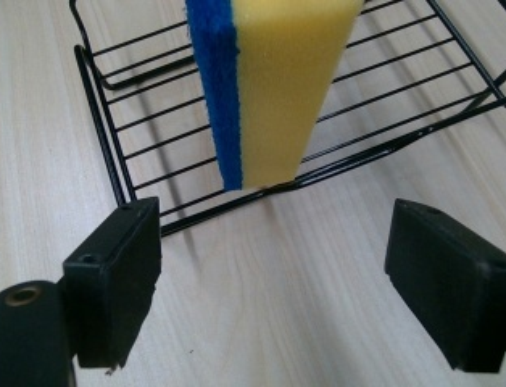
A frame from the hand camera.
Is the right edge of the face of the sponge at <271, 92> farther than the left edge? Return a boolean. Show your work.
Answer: Normal (right, down, forward): (0.18, 0.94, -0.29)
Result: True
